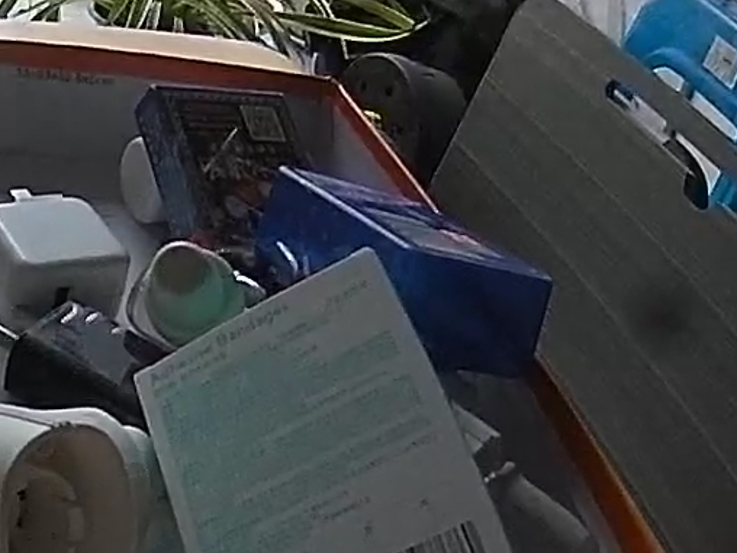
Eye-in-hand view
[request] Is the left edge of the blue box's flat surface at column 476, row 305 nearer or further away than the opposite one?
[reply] Nearer
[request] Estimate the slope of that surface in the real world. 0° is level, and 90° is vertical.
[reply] 74°
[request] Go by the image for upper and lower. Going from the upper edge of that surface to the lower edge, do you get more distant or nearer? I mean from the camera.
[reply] More distant
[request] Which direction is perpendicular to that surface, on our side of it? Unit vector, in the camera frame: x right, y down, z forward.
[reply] x=0.39, y=0.32, z=-0.86
